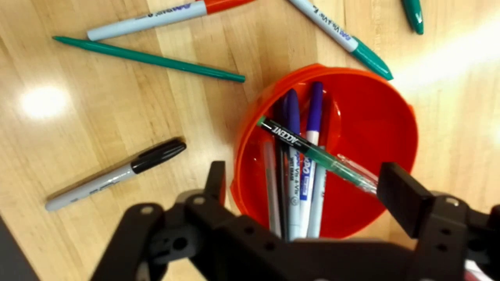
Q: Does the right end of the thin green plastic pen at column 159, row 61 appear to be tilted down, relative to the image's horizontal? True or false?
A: True.
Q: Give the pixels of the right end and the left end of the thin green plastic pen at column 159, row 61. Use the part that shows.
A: column 245, row 79 and column 52, row 37
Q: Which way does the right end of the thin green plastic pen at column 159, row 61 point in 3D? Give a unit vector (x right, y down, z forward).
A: [0.95, 0.15, 0.27]
